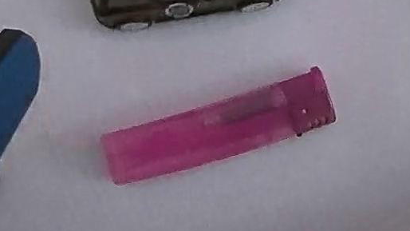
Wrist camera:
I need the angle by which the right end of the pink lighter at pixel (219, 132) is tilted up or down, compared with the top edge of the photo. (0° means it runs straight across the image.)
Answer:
17 deg up.
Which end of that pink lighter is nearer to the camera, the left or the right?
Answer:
The right end.
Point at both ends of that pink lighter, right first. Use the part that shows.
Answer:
(330, 93) and (106, 162)
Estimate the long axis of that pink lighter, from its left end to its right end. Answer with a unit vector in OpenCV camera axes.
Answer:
(0.93, -0.30, -0.18)
